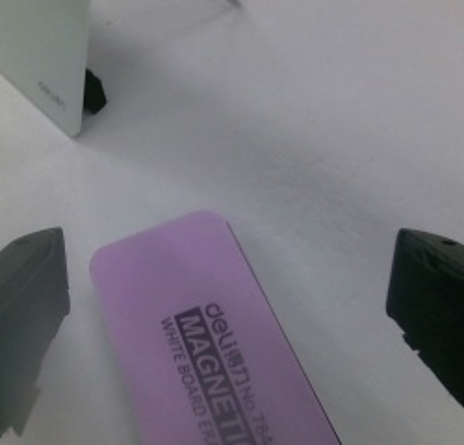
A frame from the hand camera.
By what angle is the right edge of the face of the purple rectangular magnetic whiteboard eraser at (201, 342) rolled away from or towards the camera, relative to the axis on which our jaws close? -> Towards by 2°.
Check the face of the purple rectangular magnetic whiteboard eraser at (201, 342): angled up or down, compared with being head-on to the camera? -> Up.
